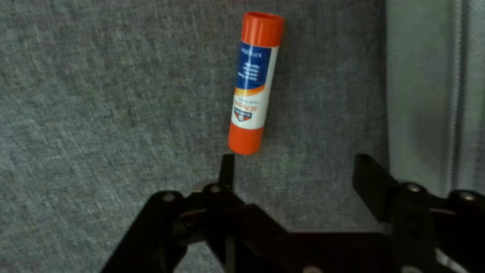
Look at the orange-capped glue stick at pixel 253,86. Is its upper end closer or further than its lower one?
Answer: closer
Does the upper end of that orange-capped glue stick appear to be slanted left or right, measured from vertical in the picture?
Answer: right
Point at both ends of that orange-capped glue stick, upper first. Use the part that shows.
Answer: 266,13 and 242,154
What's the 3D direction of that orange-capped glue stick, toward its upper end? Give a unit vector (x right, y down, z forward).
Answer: [0.14, -0.84, -0.52]
